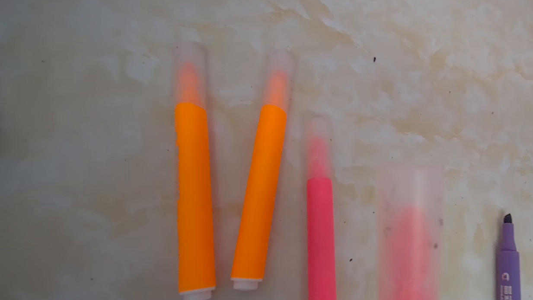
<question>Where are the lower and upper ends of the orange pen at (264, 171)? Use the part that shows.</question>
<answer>(245, 289) and (283, 50)</answer>
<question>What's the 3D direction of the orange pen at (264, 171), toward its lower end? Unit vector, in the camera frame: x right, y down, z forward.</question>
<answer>x=-0.18, y=0.91, z=-0.38</answer>
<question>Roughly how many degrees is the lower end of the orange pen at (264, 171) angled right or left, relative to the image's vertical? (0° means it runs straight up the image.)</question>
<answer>9 degrees left</answer>
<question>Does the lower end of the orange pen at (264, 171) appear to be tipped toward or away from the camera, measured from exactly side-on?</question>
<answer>toward</answer>
